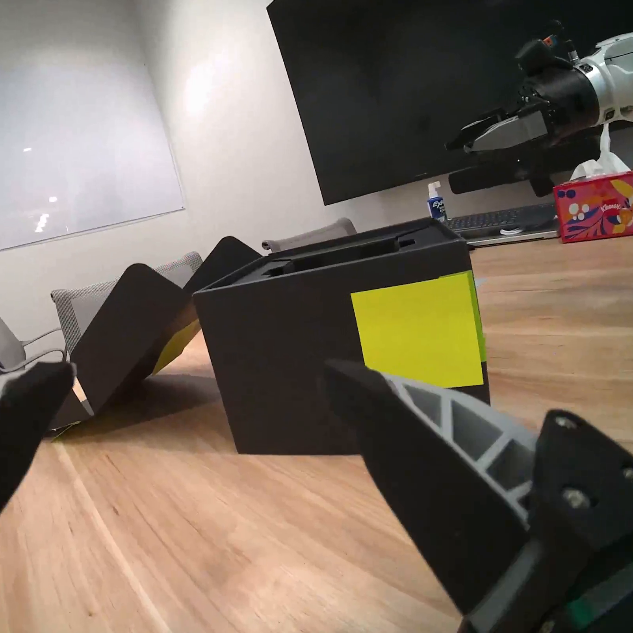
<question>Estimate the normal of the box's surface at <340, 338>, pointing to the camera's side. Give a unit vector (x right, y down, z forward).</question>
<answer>x=-0.23, y=0.35, z=-0.91</answer>
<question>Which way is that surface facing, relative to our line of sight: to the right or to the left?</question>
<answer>Left.</answer>
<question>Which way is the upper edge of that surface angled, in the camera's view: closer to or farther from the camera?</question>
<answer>Closer.</answer>
